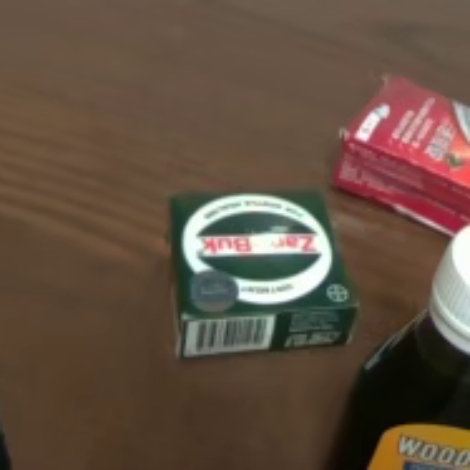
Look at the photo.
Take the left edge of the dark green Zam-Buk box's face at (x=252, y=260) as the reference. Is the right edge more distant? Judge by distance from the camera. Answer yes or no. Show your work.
Normal (right, down, forward): x=0.11, y=-0.66, z=-0.74
Result: yes
